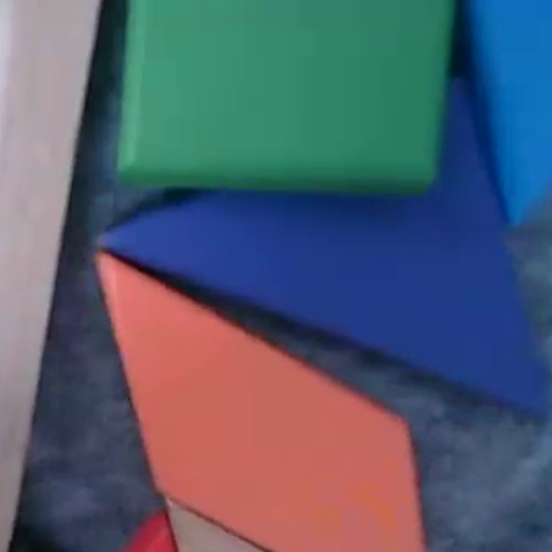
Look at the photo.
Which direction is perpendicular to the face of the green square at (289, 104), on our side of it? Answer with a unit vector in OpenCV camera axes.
[0.25, 0.12, -0.96]
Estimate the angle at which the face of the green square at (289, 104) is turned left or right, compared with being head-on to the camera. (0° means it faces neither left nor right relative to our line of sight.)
15 degrees right
